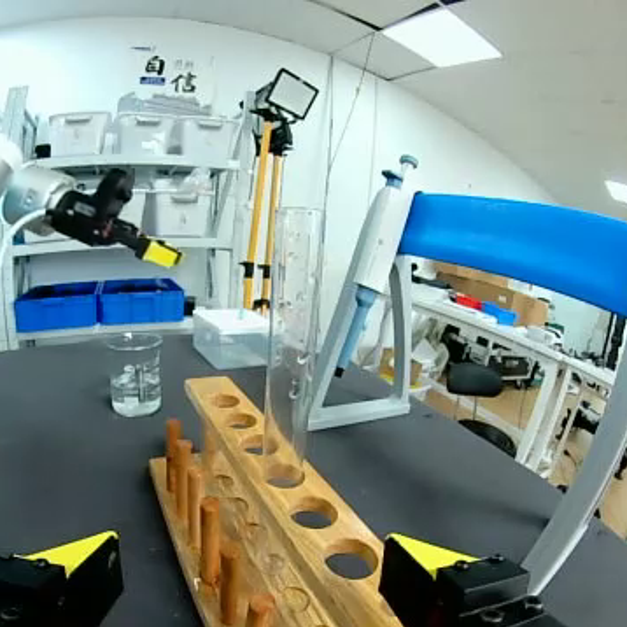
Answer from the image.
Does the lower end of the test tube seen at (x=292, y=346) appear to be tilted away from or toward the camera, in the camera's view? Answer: Away.
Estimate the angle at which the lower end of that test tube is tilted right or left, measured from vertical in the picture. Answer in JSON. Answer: {"direction": "left", "degrees": 4}
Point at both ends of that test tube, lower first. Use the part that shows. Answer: (x=281, y=486) and (x=299, y=208)
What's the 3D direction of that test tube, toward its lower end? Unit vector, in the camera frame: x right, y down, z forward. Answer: x=-0.08, y=0.98, z=0.20
